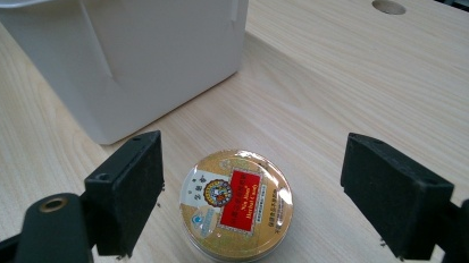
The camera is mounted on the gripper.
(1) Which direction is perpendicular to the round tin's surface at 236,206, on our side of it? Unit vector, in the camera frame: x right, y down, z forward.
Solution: [0.05, -0.60, -0.79]
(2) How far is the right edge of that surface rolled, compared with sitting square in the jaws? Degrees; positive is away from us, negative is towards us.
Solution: 1
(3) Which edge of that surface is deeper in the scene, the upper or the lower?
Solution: Upper
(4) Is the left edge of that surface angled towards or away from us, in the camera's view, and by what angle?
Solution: Towards by 4 deg
